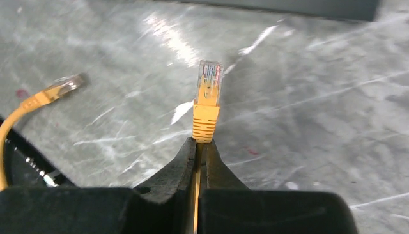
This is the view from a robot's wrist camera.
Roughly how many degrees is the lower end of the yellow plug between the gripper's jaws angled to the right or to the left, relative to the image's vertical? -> left by 7 degrees
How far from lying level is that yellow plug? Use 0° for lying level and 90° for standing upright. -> 2 degrees
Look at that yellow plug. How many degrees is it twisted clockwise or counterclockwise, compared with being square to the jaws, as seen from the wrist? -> CW by 8 degrees
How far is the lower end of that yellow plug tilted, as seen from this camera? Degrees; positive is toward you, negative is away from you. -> -20
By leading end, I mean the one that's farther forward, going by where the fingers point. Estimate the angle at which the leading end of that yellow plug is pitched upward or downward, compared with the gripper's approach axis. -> up by 62 degrees
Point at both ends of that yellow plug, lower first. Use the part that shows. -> (202, 143) and (212, 61)
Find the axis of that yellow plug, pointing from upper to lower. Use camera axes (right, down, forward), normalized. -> x=-0.11, y=0.91, z=0.39
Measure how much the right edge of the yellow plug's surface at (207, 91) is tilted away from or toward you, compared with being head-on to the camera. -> toward by 1 degree
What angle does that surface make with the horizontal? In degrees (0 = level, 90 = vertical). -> 10 degrees
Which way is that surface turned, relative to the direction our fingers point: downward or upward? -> up
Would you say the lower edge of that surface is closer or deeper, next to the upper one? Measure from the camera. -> deeper
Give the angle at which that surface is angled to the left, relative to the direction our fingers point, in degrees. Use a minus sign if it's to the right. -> 0
